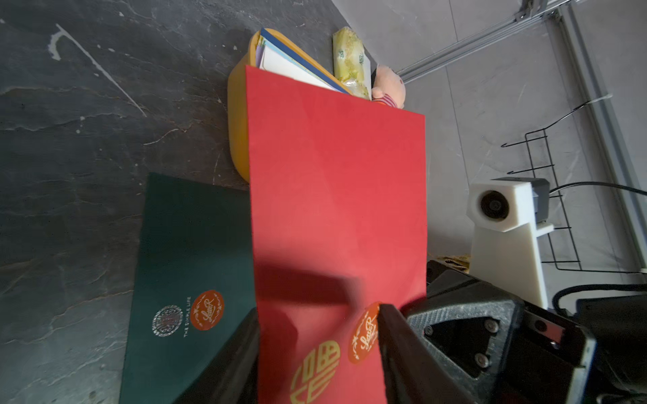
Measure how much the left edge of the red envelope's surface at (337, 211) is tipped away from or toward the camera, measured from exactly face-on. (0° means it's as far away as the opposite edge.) Toward by 35 degrees.
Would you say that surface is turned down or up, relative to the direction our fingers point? Up.
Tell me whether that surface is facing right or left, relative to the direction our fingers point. Right.
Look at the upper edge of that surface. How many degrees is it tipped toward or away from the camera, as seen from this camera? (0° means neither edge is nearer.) Toward by 4 degrees.
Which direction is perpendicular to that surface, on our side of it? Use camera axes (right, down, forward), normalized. (0.52, 0.03, -0.85)
